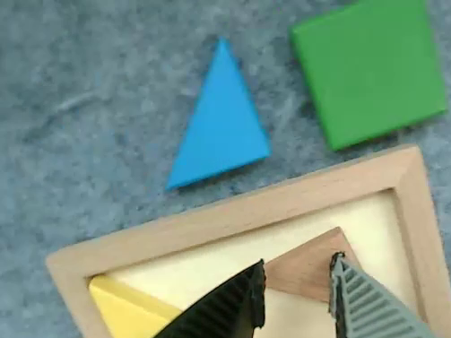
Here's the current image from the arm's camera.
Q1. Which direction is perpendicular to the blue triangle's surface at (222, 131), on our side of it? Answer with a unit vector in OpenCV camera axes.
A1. [-0.17, 0.19, -0.97]

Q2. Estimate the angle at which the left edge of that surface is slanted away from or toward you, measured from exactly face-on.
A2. away by 10 deg

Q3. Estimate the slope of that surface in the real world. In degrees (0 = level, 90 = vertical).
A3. 1 deg

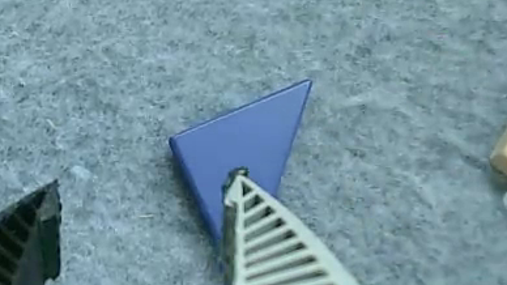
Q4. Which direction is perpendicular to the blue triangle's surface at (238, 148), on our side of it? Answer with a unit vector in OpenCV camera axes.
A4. [0.20, -0.24, -0.95]

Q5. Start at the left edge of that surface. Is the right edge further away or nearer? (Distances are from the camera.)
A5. further away

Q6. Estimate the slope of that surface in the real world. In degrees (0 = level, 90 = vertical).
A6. 3 deg

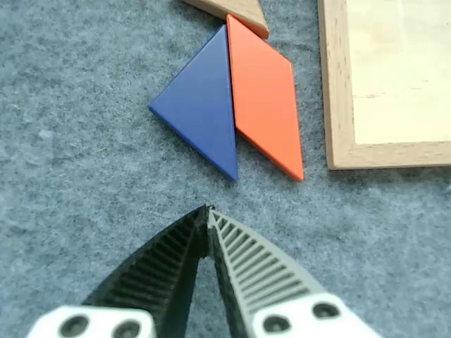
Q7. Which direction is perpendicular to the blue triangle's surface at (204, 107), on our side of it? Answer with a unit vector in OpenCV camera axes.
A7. [0.00, -0.11, -0.99]

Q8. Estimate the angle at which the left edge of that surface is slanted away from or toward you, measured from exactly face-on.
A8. away by 4 deg

